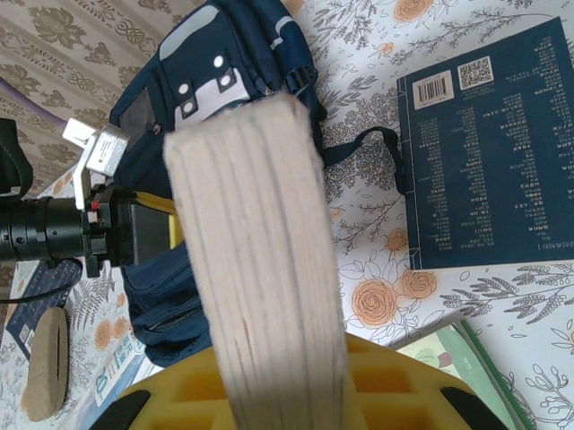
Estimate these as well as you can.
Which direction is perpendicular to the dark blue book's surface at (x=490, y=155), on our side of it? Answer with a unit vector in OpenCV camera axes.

[-0.60, -0.28, -0.75]

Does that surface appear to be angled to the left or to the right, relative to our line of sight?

to the left

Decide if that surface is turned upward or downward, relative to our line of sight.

upward

